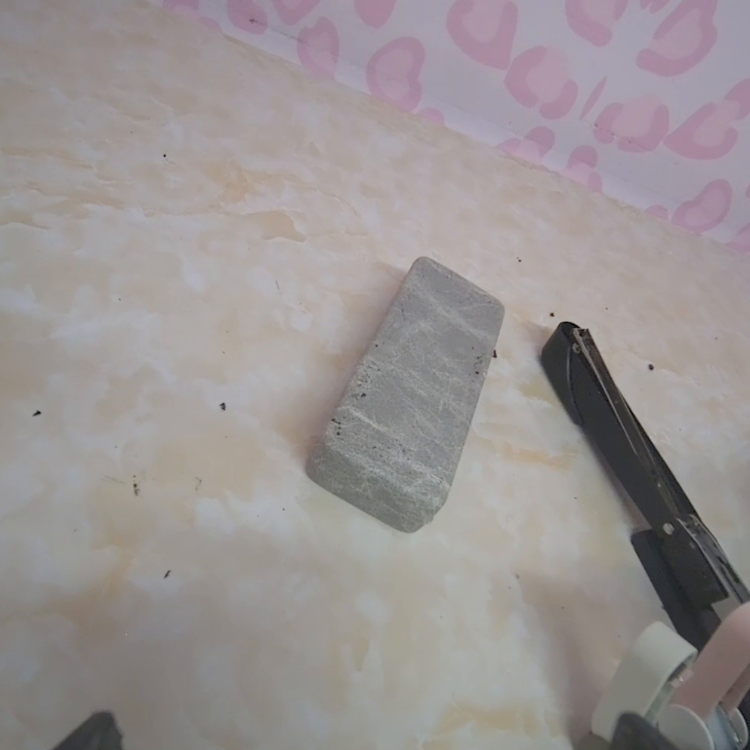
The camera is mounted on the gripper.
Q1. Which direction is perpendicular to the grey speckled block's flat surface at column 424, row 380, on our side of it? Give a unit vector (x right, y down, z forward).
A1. x=0.34, y=-0.61, z=-0.71

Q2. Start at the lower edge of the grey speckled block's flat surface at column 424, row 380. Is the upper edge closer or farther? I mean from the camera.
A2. Farther

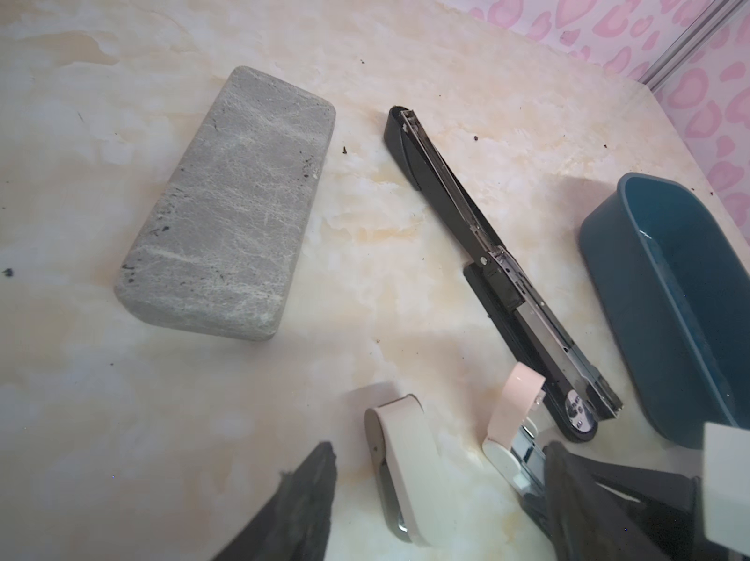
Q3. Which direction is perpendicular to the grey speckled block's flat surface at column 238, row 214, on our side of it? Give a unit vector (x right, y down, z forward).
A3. x=0.25, y=-0.42, z=-0.87

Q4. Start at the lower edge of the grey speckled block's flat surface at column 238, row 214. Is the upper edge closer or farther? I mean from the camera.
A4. Farther

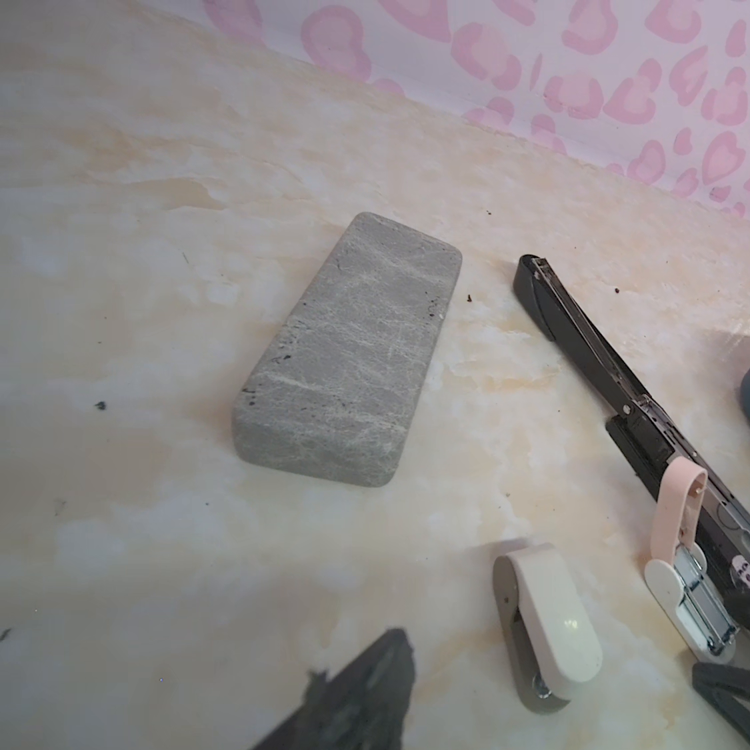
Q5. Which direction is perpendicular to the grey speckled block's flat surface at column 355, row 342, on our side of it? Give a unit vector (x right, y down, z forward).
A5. x=0.10, y=-0.63, z=-0.77

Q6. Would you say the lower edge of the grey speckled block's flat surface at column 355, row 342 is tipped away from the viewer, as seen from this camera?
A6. Nope

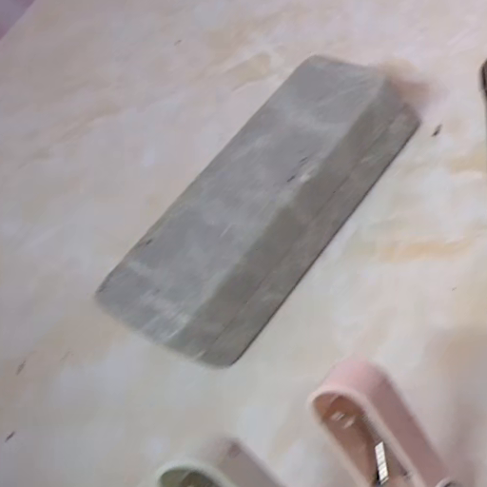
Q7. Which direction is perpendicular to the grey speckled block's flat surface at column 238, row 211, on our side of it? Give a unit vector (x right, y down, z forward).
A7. x=-0.65, y=-0.50, z=-0.56

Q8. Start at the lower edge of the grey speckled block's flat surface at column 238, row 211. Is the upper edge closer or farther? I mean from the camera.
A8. Farther

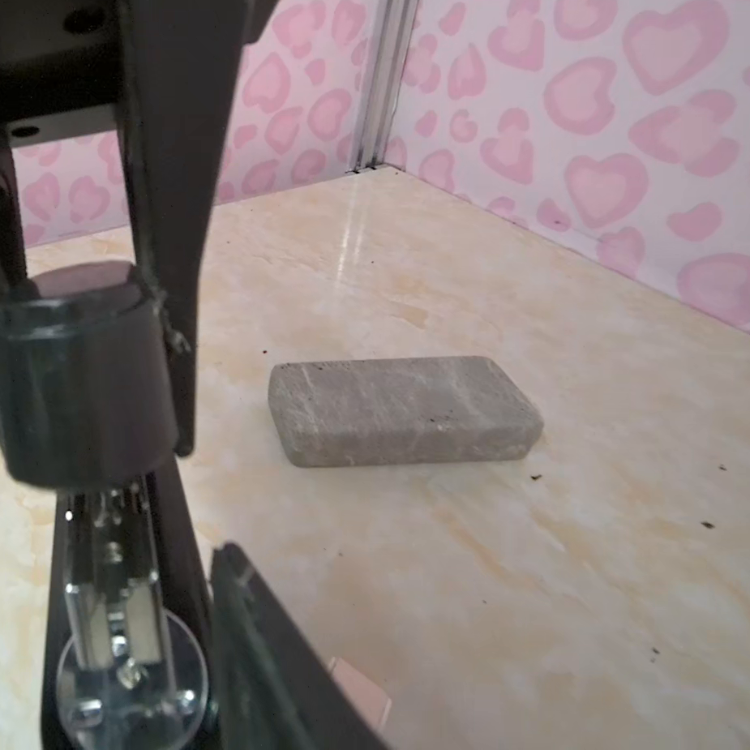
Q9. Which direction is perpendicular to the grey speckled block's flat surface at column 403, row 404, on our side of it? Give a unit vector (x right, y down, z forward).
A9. x=0.21, y=-0.74, z=-0.64

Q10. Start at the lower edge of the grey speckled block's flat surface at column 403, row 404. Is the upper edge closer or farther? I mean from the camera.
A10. Farther

